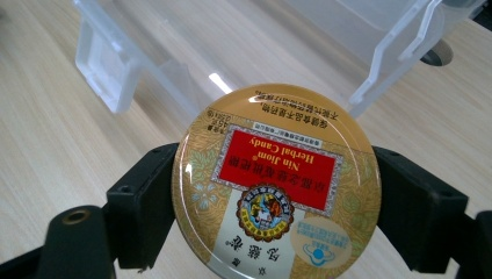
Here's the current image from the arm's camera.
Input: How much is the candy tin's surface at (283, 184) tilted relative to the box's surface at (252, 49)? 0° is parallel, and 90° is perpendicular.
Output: 12°
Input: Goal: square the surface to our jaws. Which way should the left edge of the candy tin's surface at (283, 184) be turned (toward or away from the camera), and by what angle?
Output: 0°
